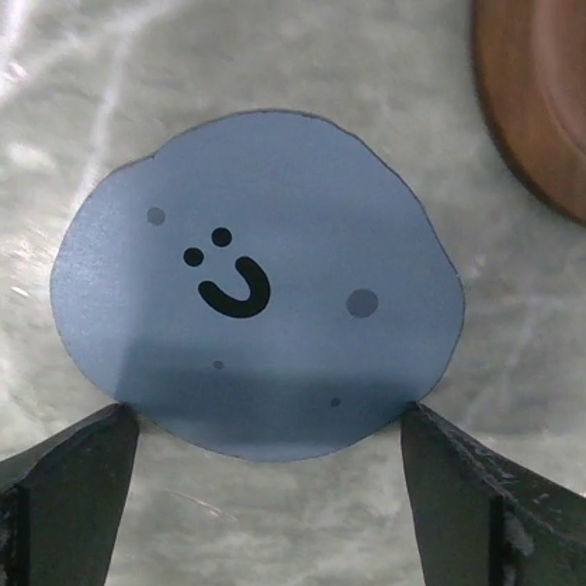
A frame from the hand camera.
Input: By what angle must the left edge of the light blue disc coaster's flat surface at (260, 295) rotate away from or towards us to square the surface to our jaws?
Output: 0 degrees
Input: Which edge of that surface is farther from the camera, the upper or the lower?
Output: The lower edge
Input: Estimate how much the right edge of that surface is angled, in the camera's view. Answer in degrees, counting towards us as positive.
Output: 3
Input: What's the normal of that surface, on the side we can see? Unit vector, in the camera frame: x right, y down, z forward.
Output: (0.00, 0.39, -0.92)
